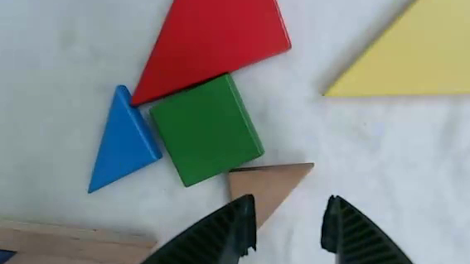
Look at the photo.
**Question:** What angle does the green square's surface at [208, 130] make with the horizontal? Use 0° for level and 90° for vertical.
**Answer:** 3°

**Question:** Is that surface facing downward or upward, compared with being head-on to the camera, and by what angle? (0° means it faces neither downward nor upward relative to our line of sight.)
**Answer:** 11° downward

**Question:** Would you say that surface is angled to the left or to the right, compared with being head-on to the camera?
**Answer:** to the left

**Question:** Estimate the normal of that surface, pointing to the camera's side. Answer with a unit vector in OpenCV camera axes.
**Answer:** [-0.18, 0.19, -0.96]

